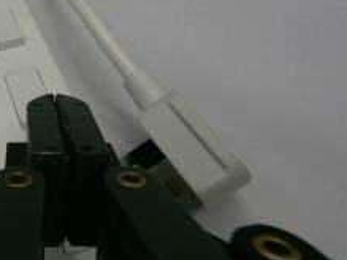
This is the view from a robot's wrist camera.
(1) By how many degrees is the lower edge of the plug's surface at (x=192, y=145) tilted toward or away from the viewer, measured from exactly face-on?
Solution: Toward by 12 degrees
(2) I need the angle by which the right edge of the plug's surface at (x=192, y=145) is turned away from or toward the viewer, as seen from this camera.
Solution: Toward by 4 degrees
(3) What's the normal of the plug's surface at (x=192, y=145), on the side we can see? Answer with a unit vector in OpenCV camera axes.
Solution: x=-0.12, y=-0.24, z=-0.96
